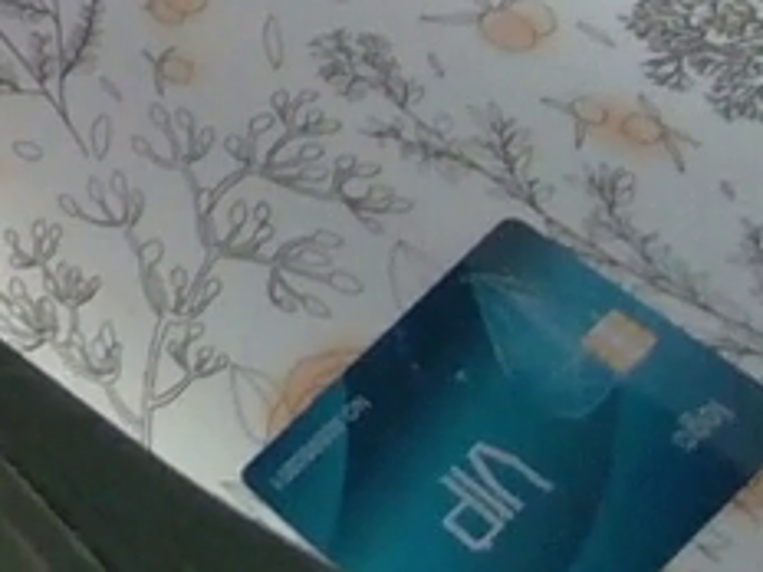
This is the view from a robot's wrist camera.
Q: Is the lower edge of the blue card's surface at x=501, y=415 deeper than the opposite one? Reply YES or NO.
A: NO
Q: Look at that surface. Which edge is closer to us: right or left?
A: left
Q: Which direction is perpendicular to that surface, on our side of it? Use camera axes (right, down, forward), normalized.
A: [0.17, -0.32, -0.93]
